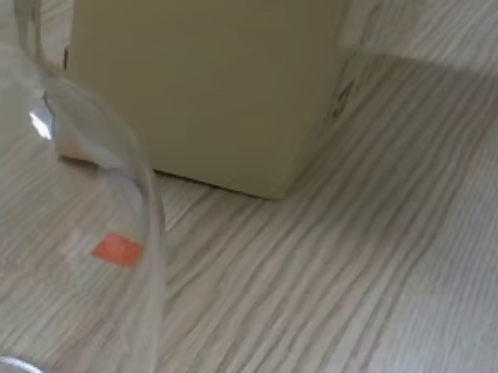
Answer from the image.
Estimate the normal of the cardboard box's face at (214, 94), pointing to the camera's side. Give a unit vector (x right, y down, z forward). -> x=-0.31, y=0.37, z=-0.88
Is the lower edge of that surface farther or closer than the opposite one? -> Farther
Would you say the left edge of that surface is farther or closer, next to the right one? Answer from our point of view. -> Farther
